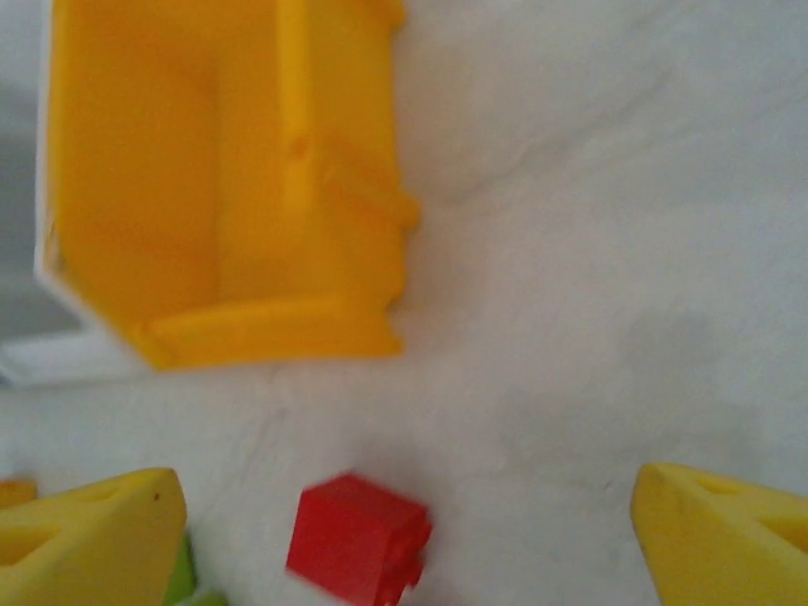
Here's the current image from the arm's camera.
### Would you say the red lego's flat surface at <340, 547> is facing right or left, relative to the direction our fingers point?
left

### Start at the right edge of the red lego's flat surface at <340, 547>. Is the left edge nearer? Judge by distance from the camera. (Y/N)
N

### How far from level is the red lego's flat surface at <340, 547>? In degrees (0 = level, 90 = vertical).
3°

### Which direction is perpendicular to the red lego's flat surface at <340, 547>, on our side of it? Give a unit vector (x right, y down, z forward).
(-0.44, -0.13, -0.89)

